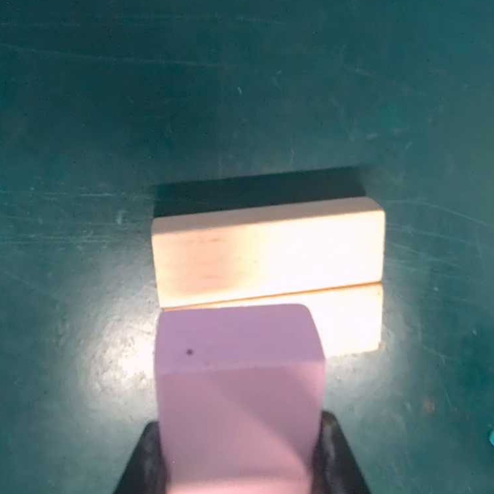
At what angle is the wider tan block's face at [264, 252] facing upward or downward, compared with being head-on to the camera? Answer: Downward by 23°
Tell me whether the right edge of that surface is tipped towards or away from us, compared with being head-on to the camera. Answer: Away from us
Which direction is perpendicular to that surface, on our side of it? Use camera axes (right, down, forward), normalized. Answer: [0.13, 0.38, -0.92]
